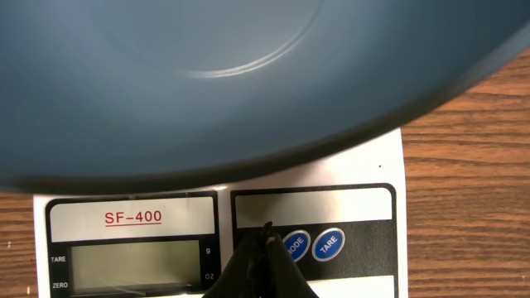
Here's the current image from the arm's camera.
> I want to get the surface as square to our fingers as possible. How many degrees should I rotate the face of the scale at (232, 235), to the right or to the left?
turn it 3° left
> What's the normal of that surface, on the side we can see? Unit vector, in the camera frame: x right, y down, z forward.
x=0.04, y=0.00, z=-1.00
